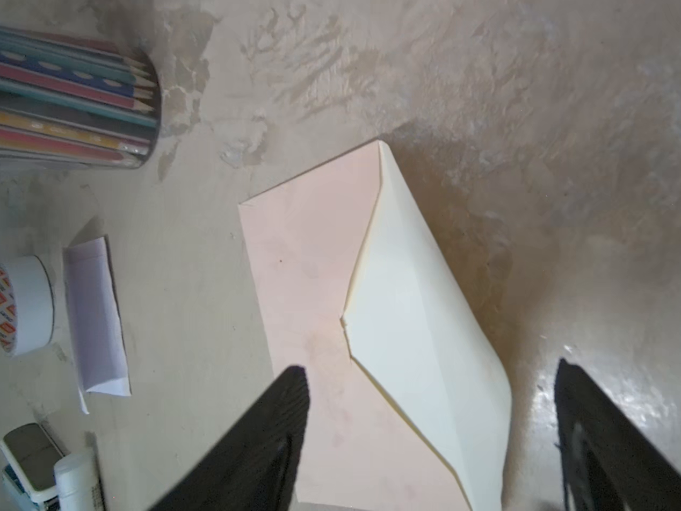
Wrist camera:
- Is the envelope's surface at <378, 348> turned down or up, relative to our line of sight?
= down
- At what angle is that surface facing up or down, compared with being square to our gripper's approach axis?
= up by 24 degrees
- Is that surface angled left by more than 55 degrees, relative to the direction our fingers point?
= no
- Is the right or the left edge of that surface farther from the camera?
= left
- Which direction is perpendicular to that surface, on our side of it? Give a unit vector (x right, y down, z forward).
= [-0.66, 0.19, -0.72]
